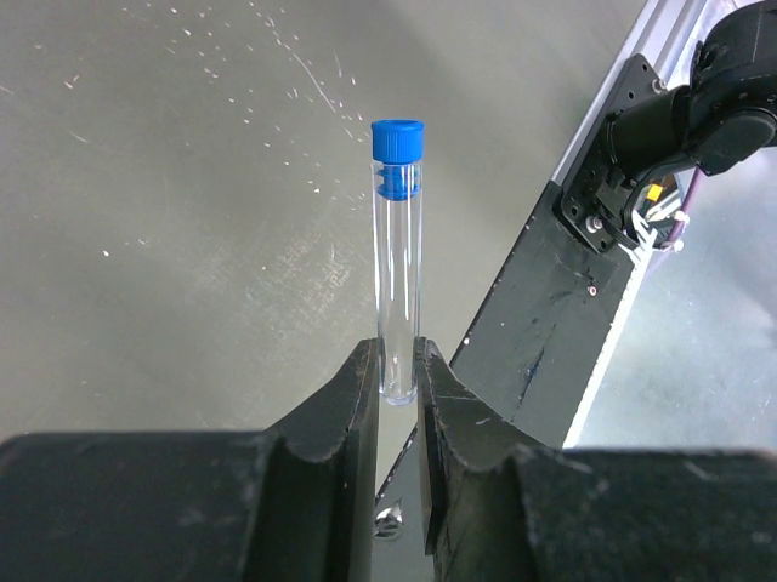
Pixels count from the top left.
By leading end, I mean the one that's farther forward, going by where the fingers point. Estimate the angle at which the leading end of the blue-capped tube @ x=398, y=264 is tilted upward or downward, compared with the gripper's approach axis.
Up by 70 degrees.
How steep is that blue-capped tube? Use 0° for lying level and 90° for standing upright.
31 degrees.
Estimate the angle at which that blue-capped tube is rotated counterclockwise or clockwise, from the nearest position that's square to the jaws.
CW by 1 degree.
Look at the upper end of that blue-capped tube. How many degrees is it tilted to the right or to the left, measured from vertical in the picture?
0 degrees.
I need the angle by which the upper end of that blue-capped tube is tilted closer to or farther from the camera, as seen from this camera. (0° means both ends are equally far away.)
Closer by 29 degrees.
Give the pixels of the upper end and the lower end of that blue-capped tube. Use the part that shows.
x=398, y=120 and x=398, y=404
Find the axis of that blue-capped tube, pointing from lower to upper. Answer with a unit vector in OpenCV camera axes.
[-0.01, -0.87, -0.50]
